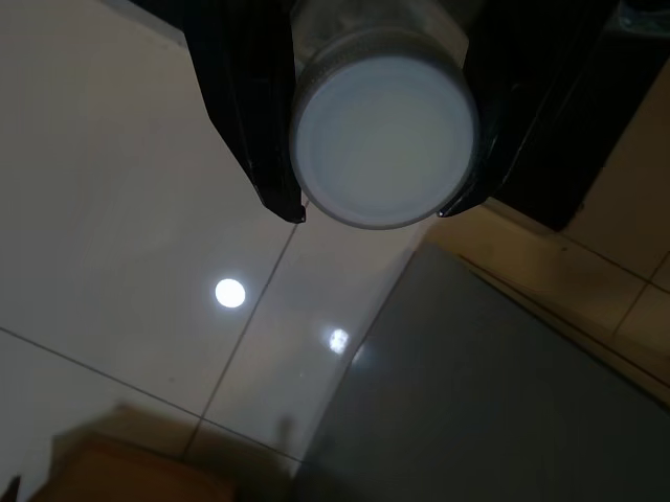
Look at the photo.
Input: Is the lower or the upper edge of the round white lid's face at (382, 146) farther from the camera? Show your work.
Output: Normal (right, down, forward): x=0.01, y=0.62, z=-0.78
Result: lower
